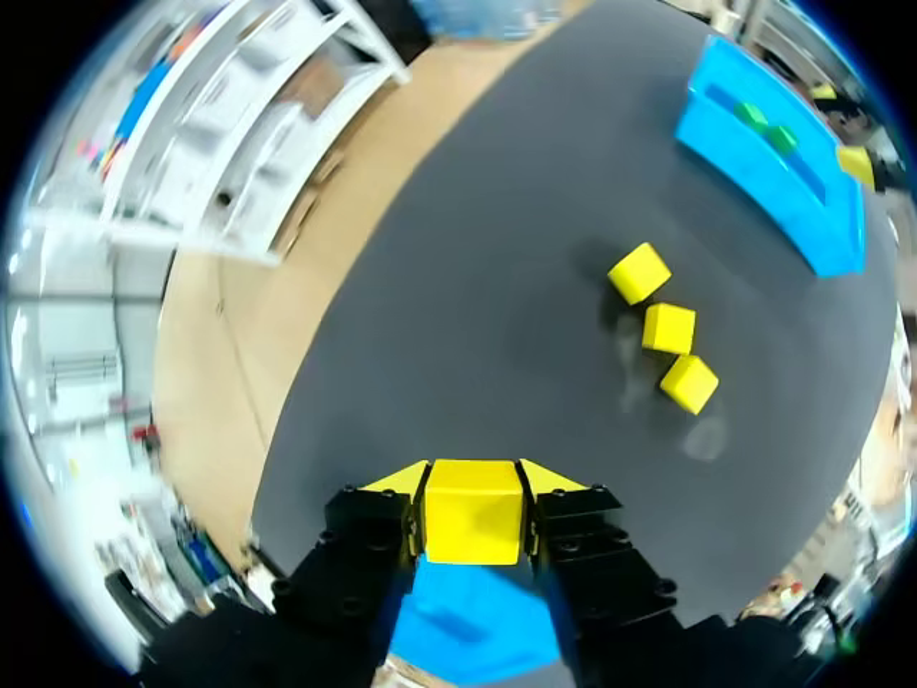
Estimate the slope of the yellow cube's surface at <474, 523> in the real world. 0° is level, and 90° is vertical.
11 degrees.
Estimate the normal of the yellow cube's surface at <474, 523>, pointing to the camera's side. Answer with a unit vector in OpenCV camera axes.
(-0.09, 0.02, -1.00)
